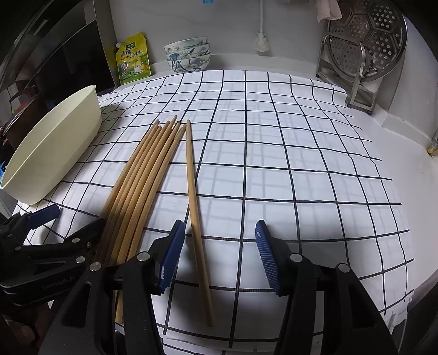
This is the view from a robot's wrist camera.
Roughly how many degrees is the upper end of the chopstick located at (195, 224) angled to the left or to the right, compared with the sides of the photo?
Left by 7 degrees

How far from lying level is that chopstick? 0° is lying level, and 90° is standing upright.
0 degrees

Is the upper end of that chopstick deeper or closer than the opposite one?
Deeper

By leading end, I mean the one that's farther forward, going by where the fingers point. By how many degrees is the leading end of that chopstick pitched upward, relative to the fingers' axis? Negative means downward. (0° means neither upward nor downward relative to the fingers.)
39

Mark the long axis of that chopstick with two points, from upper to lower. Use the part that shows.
(187, 120) and (211, 326)

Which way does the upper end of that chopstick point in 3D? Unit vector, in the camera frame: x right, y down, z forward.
[-0.17, -0.76, 0.63]

